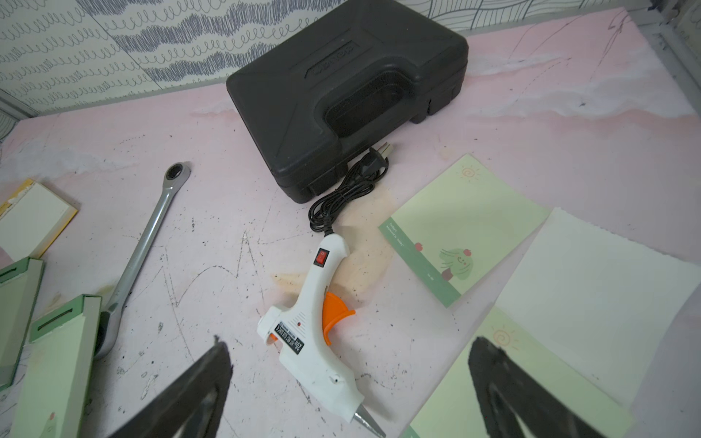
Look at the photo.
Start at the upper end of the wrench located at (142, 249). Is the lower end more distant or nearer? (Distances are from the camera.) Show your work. Ends: lower (90, 359); upper (182, 162)
Axis, upper to lower (right, down, forward): x=-0.12, y=0.91, z=-0.40
Result: nearer
